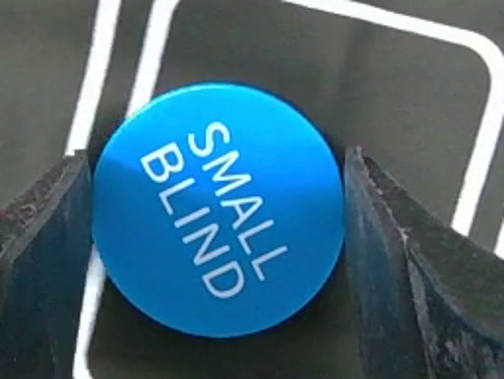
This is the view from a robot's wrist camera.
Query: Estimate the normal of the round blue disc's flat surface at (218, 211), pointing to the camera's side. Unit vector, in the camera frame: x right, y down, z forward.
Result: x=-0.02, y=0.18, z=-0.98
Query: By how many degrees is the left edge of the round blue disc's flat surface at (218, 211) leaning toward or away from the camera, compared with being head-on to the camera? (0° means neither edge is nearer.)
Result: away by 3 deg
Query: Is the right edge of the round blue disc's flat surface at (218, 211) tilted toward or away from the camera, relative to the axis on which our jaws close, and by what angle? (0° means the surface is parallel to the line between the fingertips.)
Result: toward by 1 deg
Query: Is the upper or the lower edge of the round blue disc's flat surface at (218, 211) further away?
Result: lower
